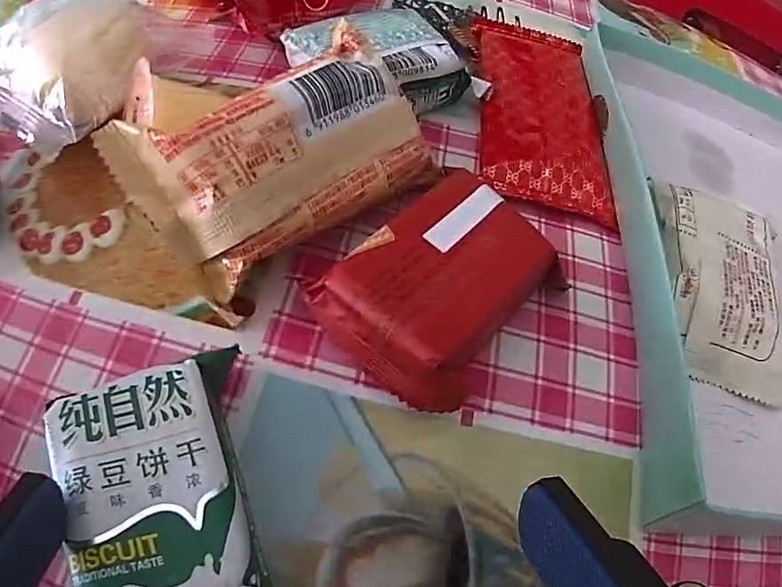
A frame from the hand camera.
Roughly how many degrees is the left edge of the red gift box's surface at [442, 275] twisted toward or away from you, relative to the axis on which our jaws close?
2 degrees away from me
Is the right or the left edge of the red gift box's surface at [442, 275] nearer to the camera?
the left edge
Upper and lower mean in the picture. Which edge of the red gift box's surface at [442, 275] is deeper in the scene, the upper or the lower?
the upper edge
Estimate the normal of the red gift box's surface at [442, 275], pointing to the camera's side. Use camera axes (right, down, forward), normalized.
[0.13, -0.56, -0.82]
